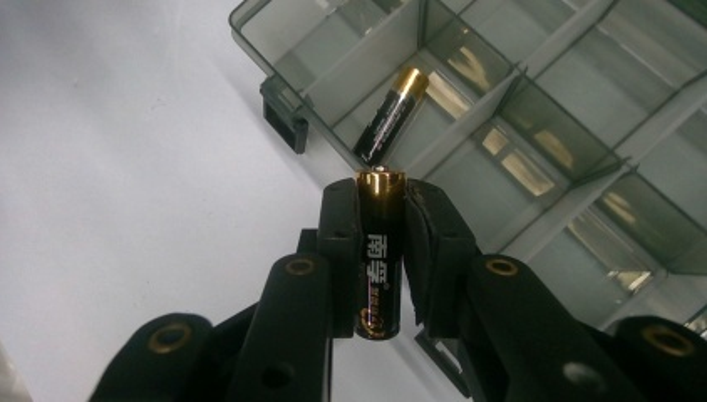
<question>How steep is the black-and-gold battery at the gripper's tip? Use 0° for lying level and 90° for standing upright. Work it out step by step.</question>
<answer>Ends: upper (384,166); lower (379,339)
Axis, lower to upper (right, down, forward): x=0.01, y=-0.98, z=-0.19
Up: x=-0.14, y=-0.14, z=-0.98
Result: 19 degrees.</answer>
